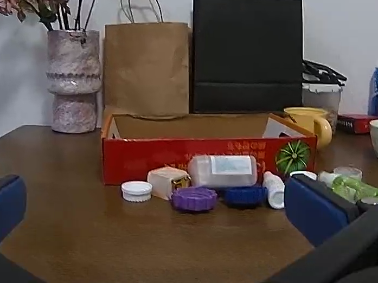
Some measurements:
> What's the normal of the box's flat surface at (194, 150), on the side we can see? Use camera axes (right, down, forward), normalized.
[0.12, 0.27, -0.96]
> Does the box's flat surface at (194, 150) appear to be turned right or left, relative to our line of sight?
Right.
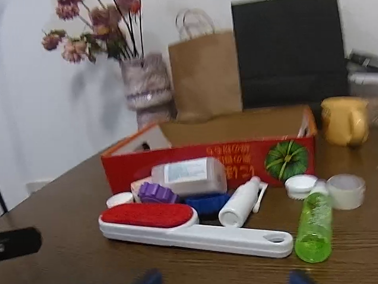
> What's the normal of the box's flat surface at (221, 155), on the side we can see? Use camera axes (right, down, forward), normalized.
[-0.31, 0.32, -0.90]
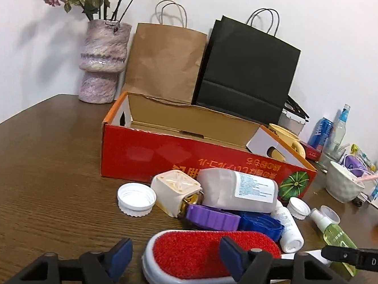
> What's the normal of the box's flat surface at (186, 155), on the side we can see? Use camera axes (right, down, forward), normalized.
[0.15, 0.41, -0.90]
